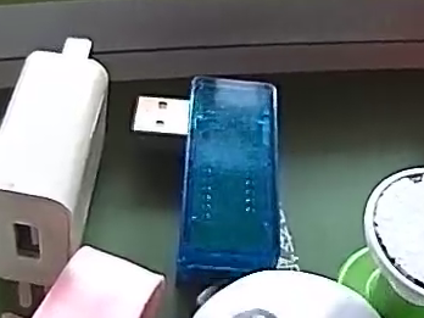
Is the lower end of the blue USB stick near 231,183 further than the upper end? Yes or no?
No.
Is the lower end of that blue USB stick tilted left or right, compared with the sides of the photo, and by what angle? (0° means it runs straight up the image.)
1 deg left.
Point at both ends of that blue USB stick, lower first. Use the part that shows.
230,287 and 233,78
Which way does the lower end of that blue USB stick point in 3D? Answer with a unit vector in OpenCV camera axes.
(-0.03, 0.79, -0.61)
